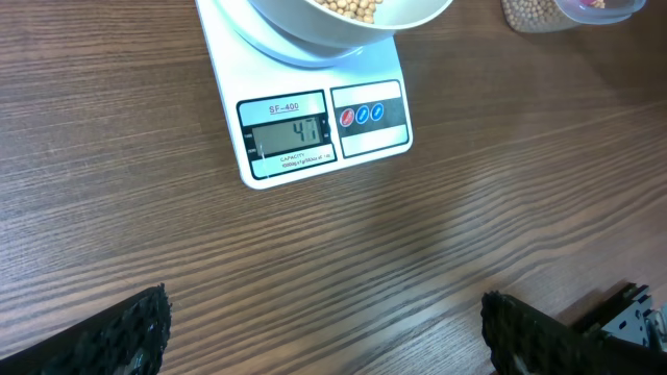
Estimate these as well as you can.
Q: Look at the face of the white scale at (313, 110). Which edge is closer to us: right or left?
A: Left.
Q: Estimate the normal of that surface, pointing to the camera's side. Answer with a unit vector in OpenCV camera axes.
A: [0.44, 0.03, -0.90]
